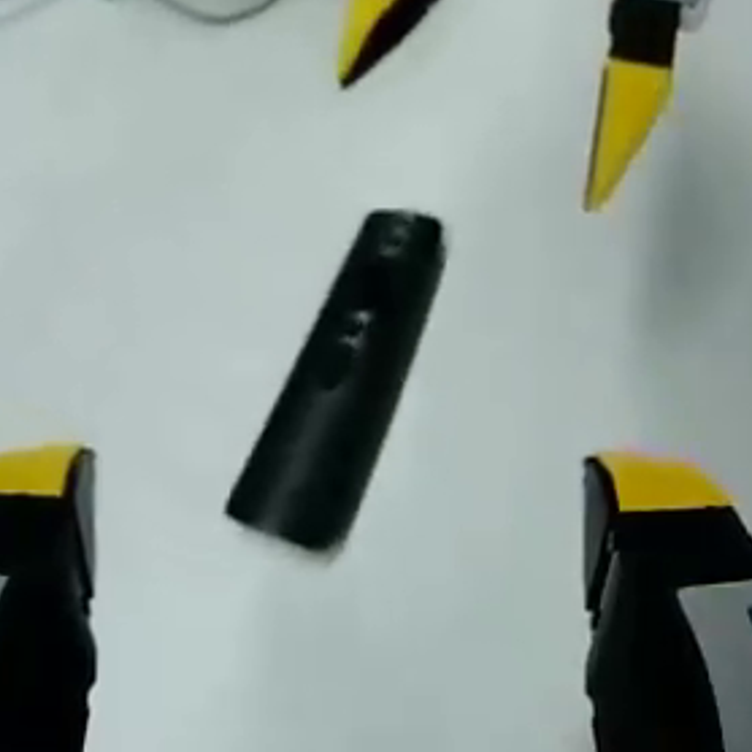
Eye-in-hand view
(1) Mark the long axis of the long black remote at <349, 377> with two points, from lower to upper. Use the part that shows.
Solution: <284, 541> and <410, 211>
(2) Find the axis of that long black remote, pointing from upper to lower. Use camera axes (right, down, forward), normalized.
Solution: [-0.29, 0.85, -0.44]
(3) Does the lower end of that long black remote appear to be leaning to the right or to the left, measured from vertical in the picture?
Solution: to the left
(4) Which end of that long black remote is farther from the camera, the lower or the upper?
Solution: the upper end
